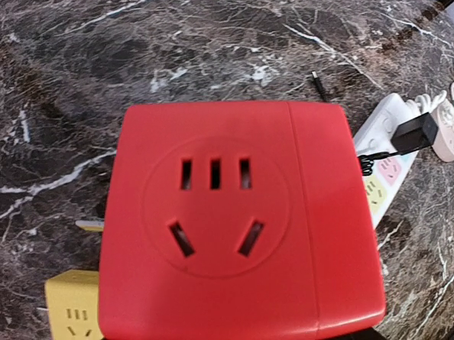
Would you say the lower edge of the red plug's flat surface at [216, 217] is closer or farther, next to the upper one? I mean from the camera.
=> closer
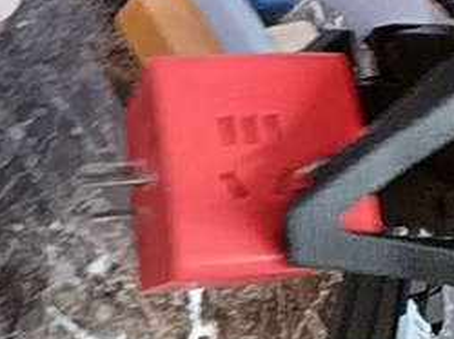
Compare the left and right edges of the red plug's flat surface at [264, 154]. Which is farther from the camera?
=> right
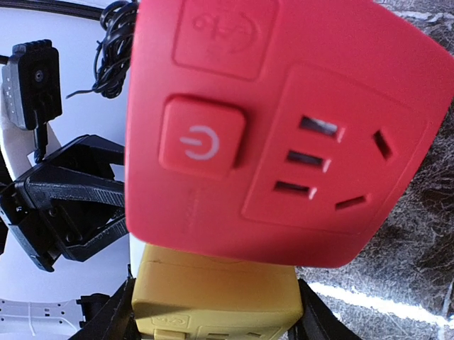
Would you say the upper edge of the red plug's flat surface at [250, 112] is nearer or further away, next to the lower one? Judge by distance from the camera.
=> nearer
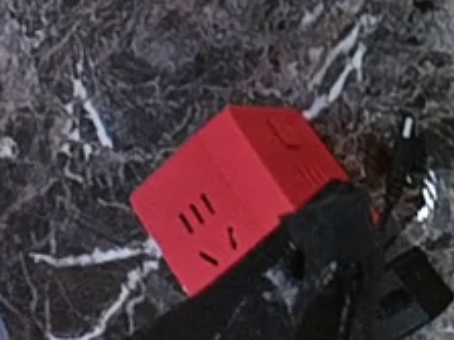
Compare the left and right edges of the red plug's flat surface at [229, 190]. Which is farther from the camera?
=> left
